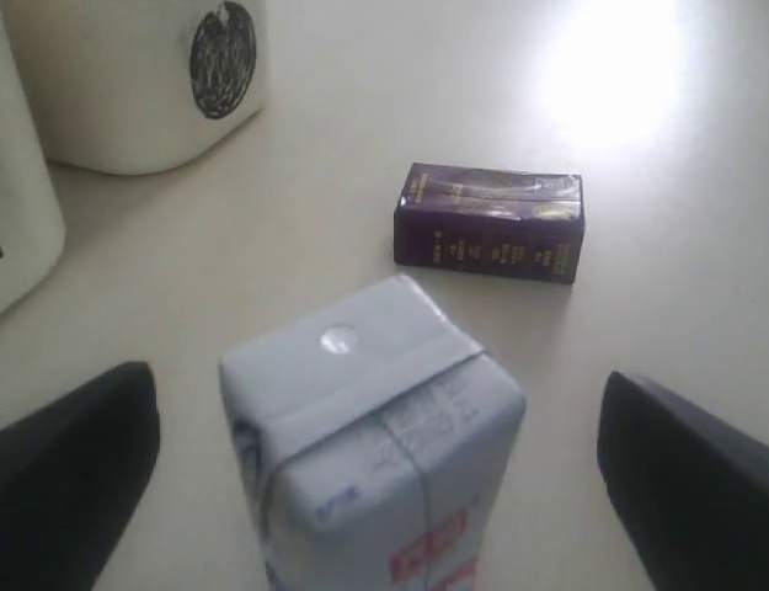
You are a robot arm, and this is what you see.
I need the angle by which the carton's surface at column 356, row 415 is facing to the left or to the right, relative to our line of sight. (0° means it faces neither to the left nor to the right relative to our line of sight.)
4° left
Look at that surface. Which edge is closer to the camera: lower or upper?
lower
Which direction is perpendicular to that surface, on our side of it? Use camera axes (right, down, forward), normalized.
[-0.03, -0.71, -0.70]
